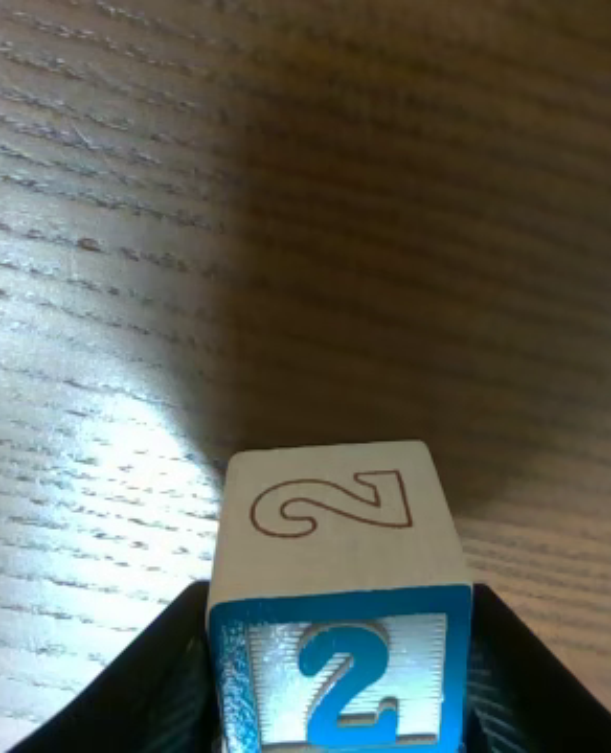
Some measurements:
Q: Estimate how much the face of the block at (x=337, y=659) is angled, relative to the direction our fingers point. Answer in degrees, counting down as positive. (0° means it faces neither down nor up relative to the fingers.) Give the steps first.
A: Normal (right, down, forward): [0.03, 0.34, -0.94]
Fingers: [0.04, -0.44, 0.90]
Result: -6
